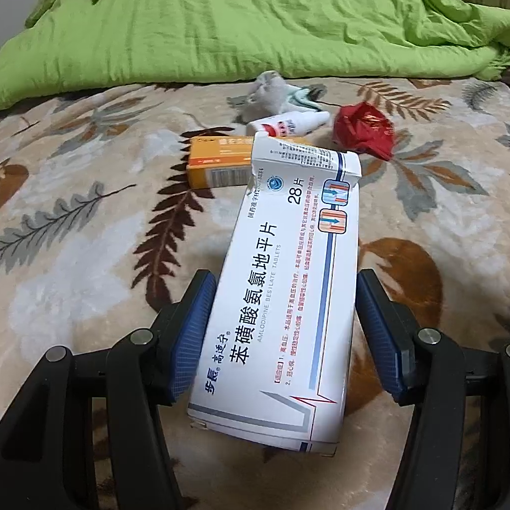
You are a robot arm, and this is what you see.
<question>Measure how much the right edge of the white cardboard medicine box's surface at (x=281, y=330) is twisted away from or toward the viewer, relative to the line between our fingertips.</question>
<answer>1 deg away</answer>
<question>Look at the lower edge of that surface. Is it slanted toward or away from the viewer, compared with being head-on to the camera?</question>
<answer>toward</answer>
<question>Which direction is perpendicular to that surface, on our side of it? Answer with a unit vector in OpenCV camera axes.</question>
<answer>[-0.06, -0.46, -0.89]</answer>
